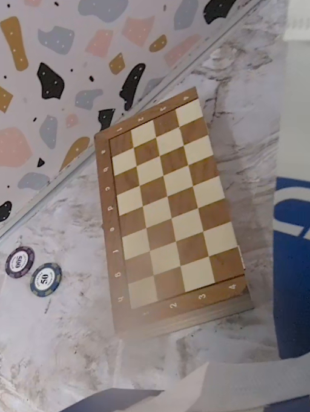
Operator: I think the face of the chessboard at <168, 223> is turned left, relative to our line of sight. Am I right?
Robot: Yes.
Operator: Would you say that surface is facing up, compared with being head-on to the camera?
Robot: Yes.
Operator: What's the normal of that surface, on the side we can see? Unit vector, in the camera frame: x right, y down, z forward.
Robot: (-0.34, -0.60, -0.72)
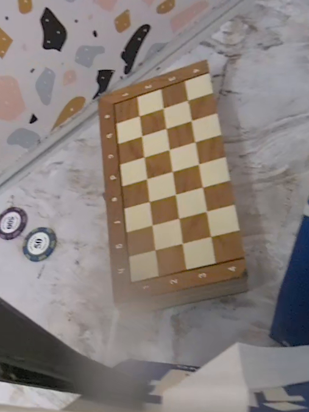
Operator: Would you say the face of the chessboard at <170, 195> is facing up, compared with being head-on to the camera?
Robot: Yes.
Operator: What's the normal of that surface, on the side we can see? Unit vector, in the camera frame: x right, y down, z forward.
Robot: (-0.21, -0.59, -0.78)
